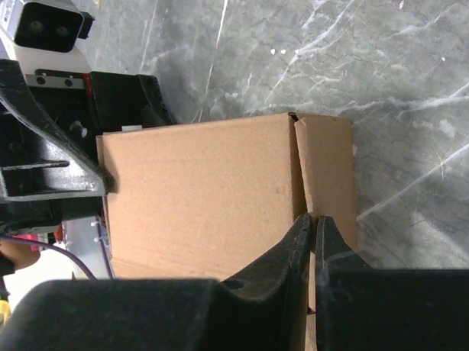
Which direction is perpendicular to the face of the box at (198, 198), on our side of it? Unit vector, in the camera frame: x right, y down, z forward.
[-0.74, 0.09, -0.67]
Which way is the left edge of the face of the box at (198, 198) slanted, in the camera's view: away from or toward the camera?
away from the camera
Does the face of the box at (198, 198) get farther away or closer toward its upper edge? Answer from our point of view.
closer
